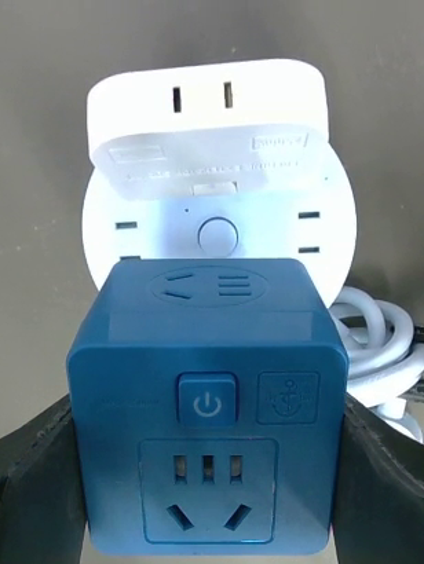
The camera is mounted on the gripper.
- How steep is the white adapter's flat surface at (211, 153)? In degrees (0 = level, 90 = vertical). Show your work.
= Normal (right, down, forward): x=0.04, y=0.99, z=-0.15
Up: x=0.01, y=0.33, z=-0.94
Result: 62°.
